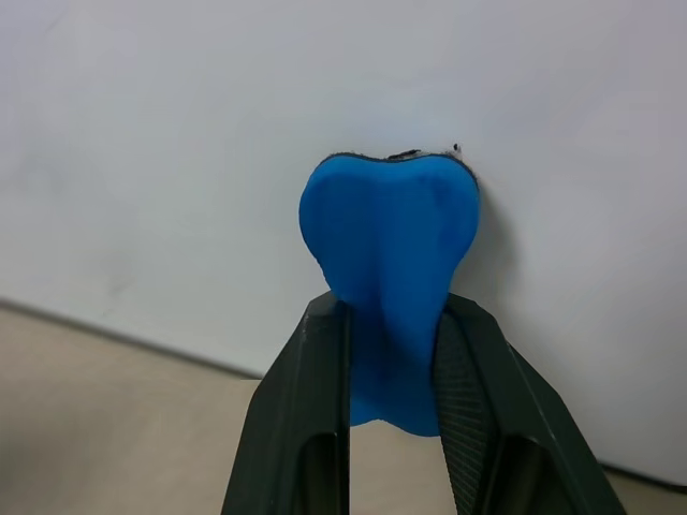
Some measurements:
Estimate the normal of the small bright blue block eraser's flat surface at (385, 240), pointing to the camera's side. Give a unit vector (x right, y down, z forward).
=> x=-0.21, y=0.29, z=-0.94
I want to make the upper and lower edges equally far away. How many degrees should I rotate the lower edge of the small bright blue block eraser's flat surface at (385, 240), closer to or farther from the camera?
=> Turn it closer to the camera by 15°.
